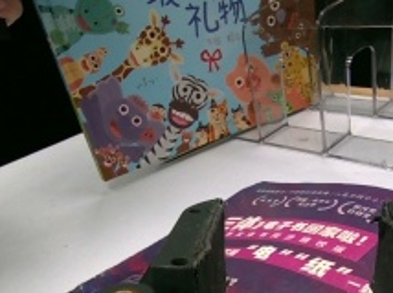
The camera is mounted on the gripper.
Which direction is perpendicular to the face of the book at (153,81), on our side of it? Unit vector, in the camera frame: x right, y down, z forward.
x=0.46, y=0.19, z=-0.87
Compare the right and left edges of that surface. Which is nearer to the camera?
left
